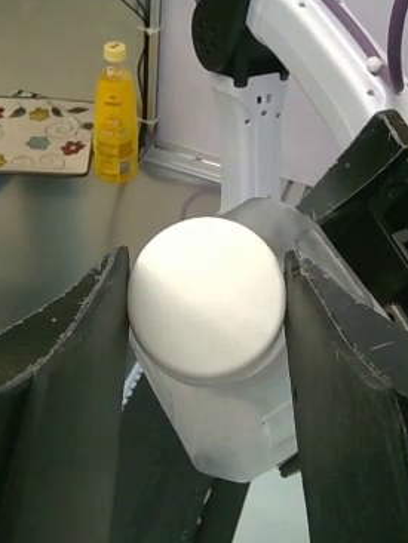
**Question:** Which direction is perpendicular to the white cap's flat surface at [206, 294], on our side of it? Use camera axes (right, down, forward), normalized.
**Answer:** [-0.01, -0.39, -0.92]

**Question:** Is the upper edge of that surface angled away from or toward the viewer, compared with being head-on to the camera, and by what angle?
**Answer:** Away from the viewer by 21 degrees

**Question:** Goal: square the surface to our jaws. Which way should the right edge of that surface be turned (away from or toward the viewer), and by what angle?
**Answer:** Turn it toward the viewer by 1 degree

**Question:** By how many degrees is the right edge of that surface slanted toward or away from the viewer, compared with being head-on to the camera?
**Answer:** Toward the viewer by 1 degree

